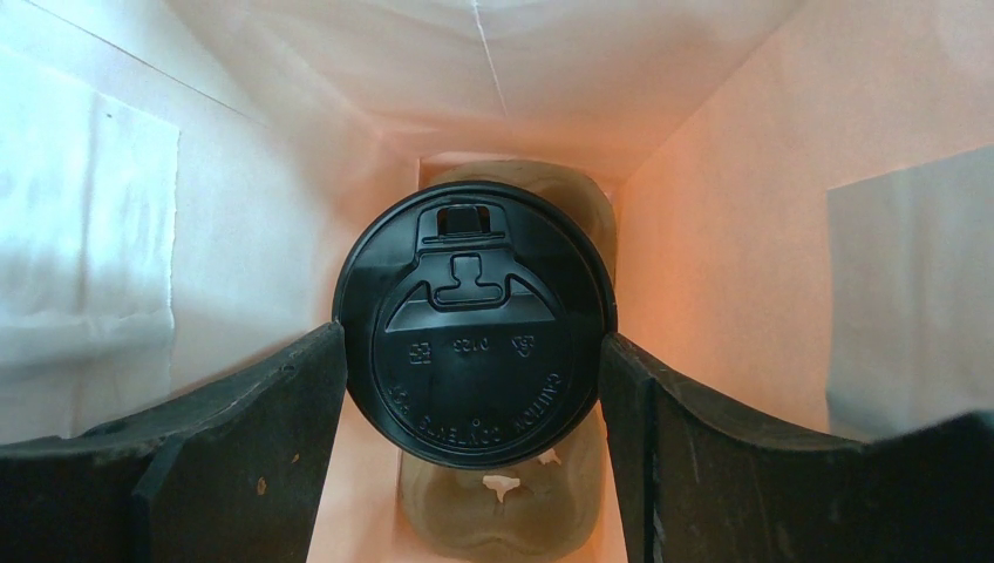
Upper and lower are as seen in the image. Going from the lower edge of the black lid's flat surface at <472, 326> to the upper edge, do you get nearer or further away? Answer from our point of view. nearer
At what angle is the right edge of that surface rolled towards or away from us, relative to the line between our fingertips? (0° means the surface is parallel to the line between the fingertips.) 0°
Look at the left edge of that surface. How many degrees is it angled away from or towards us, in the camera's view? away by 3°
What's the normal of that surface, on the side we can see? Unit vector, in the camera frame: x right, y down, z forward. x=0.00, y=0.09, z=-1.00
